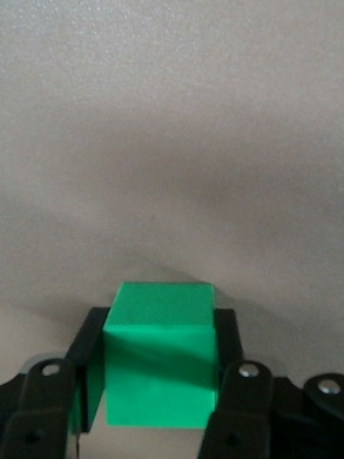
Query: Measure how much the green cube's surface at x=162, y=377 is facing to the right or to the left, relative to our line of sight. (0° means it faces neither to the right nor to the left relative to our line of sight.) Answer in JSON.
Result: {"direction": "left", "degrees": 7}
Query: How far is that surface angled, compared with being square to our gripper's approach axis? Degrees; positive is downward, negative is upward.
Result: 4
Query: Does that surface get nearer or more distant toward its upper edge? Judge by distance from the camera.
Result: nearer
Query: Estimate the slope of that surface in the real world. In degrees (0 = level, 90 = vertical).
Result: 2 degrees
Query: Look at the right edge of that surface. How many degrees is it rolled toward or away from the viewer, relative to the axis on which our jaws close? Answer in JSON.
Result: {"direction": "toward", "degrees": 3}
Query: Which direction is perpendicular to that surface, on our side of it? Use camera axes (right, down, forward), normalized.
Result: [-0.08, 0.26, -0.96]
